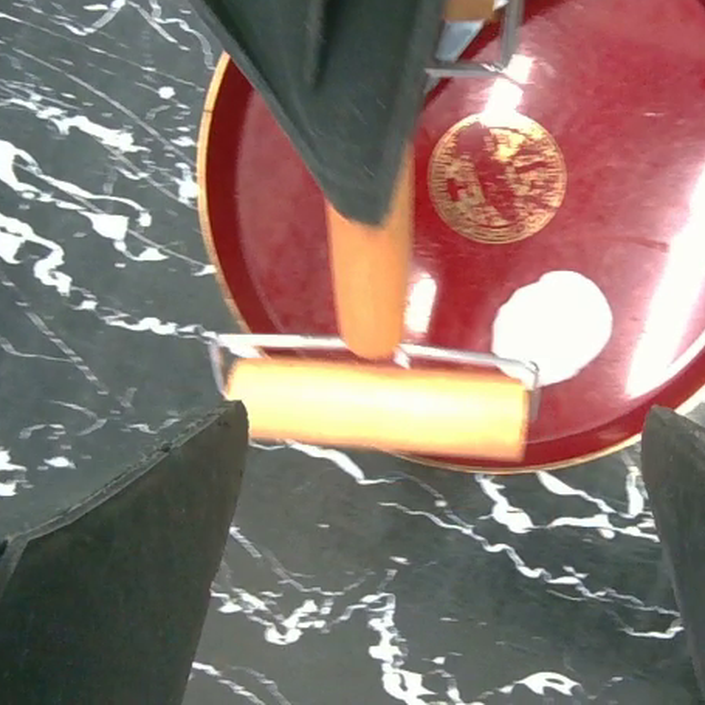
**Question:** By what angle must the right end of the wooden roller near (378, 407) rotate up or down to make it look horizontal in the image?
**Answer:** Turn it up by 5 deg.

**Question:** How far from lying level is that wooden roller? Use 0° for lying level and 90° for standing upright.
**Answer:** 1 deg.

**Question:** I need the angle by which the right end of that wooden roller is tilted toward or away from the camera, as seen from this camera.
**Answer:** Toward by 8 deg.

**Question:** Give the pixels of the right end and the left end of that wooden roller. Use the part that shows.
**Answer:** (526, 421) and (225, 393)

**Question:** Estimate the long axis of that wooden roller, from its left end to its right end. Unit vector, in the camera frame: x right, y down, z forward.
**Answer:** [0.98, 0.09, -0.18]

